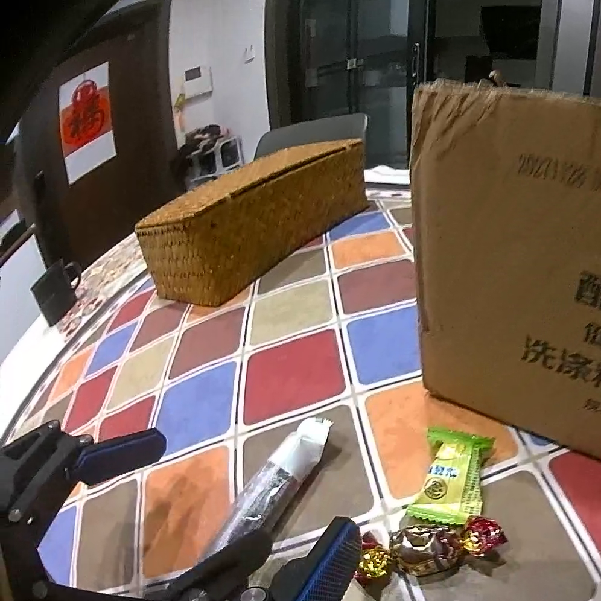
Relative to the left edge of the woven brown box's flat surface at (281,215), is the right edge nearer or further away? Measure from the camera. further away
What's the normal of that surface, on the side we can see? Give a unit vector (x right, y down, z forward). (0.70, 0.17, -0.69)
